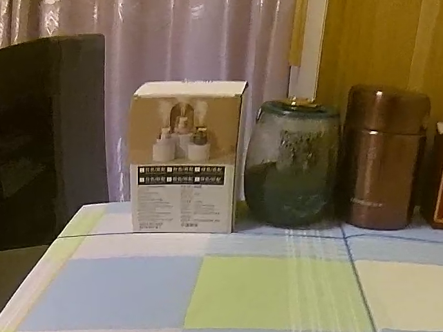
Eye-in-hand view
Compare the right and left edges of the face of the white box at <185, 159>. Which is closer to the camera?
right
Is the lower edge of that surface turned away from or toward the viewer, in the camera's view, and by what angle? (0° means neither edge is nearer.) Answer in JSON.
{"direction": "away", "degrees": 14}
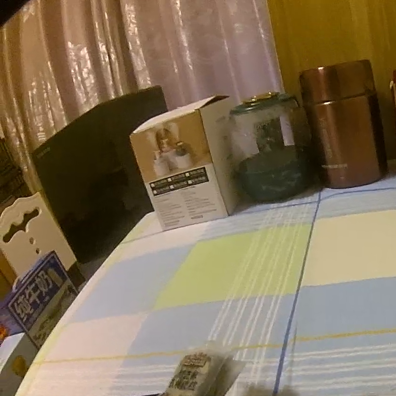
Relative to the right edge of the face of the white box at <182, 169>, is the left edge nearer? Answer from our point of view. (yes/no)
no
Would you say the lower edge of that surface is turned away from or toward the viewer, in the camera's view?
away
